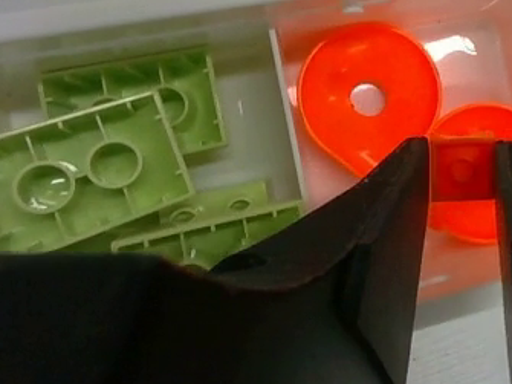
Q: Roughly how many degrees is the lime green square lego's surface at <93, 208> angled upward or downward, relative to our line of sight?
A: 0 deg
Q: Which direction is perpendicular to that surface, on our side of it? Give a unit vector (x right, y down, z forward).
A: x=0.02, y=-0.01, z=-1.00
